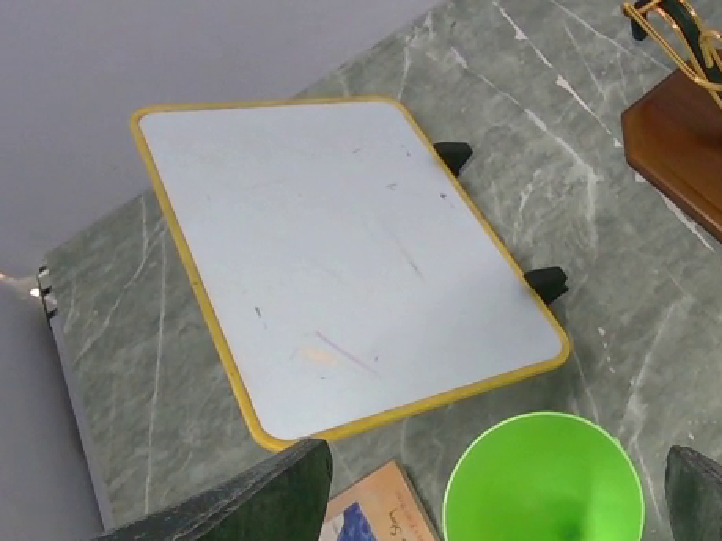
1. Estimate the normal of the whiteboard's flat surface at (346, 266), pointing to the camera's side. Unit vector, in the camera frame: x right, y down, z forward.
[0.12, -0.70, -0.70]
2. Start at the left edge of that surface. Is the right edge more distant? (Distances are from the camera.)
yes
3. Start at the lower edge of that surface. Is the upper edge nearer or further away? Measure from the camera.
further away
